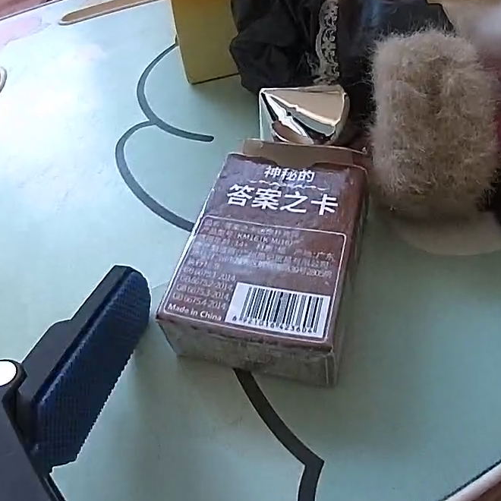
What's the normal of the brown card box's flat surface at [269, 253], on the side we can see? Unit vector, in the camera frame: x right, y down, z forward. (-0.15, -0.58, -0.80)
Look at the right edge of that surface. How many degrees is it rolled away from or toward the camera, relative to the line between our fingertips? 1° toward the camera
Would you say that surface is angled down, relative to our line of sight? nope
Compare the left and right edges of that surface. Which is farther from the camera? the left edge
